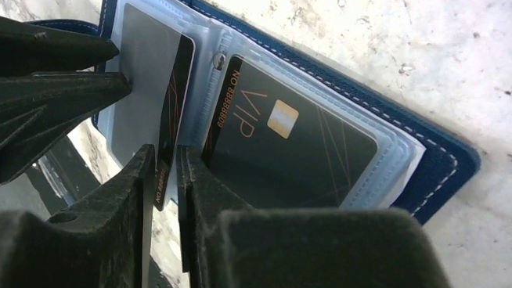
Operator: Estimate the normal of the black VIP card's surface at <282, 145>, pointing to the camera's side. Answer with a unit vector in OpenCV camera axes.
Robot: x=-0.55, y=0.27, z=-0.79
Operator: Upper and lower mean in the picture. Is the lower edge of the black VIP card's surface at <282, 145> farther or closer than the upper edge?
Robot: farther
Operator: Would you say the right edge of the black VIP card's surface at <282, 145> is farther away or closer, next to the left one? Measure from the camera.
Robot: closer
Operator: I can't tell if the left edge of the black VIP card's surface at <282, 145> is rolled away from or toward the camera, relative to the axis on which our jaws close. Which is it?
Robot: away
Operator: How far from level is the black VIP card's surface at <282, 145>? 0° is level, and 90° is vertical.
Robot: 5 degrees
